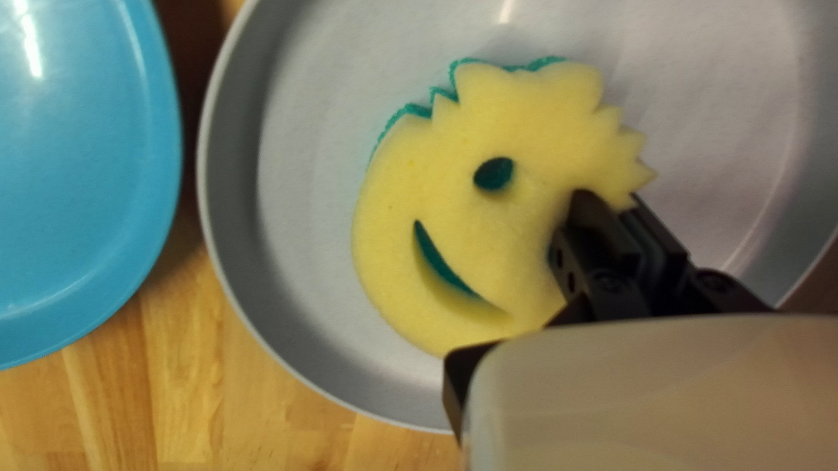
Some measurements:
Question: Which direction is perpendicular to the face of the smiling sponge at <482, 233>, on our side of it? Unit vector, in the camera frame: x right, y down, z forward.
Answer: (0.04, 0.40, -0.92)

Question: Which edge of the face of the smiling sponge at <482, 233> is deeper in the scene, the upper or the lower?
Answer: lower

